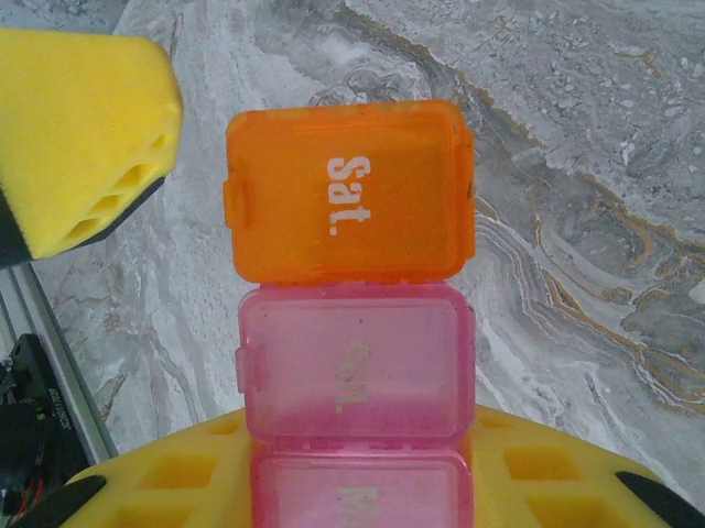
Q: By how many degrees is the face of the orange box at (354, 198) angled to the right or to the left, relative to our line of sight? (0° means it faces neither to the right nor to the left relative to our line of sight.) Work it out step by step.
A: Normal (right, down, forward): [-0.13, 0.09, -0.99]
Result: left by 7 degrees
